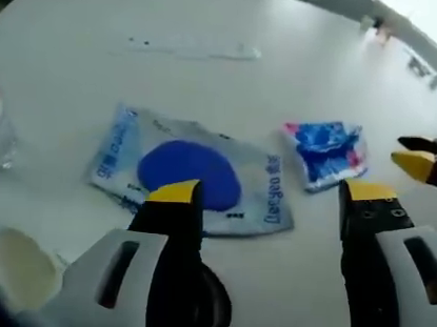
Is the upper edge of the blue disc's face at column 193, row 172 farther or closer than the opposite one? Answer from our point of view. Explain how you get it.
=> Normal (right, down, forward): (0.21, -0.46, -0.86)
Result: farther
